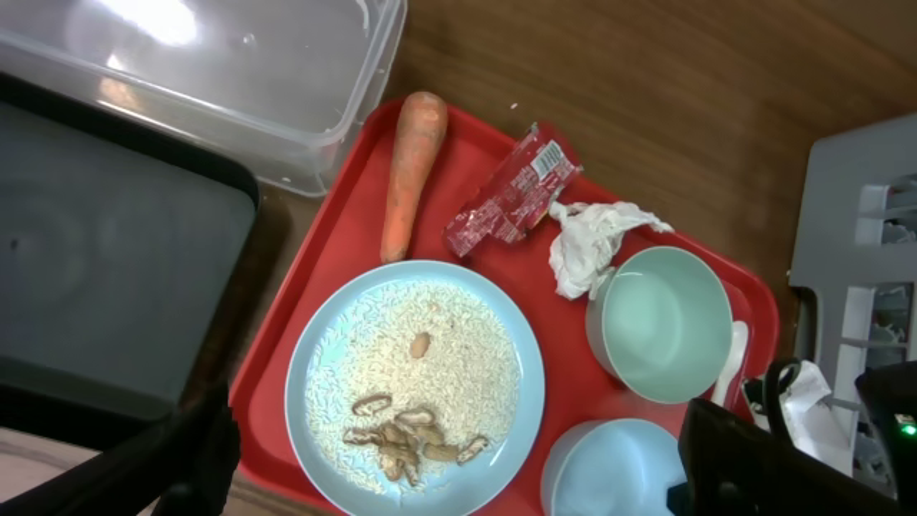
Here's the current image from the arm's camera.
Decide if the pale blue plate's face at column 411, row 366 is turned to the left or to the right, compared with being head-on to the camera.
right
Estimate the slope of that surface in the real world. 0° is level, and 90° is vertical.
2 degrees
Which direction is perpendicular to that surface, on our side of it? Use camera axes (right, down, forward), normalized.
[0.26, -0.11, -0.96]
